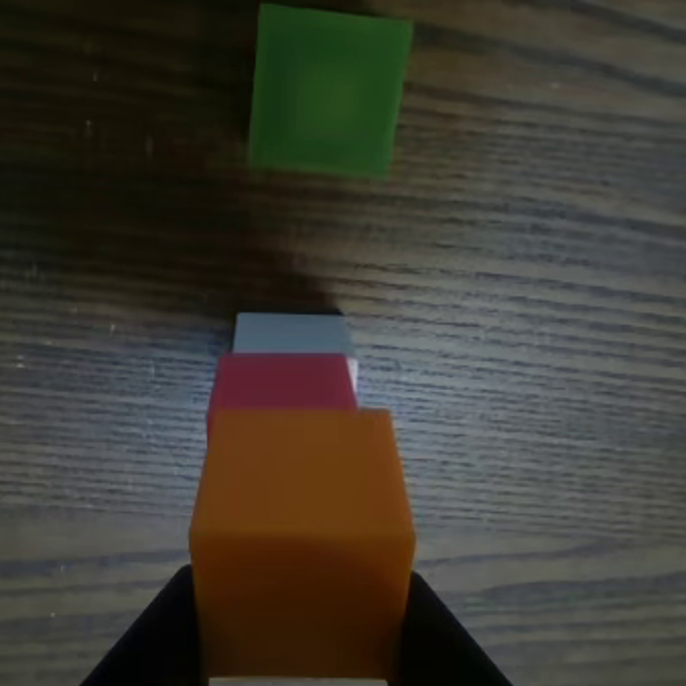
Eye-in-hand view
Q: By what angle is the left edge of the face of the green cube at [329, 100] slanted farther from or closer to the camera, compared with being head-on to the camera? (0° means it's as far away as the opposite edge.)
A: closer to the camera by 4 degrees
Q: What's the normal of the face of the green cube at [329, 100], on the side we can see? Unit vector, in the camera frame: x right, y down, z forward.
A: x=0.09, y=0.38, z=-0.92
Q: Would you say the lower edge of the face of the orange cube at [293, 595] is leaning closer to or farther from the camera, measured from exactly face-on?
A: farther from the camera
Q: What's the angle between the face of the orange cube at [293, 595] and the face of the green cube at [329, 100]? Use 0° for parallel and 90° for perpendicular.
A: 4 degrees
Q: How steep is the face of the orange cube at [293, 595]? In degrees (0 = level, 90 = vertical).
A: 5 degrees
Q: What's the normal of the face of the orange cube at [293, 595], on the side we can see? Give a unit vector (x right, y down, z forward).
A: x=0.02, y=0.35, z=-0.94
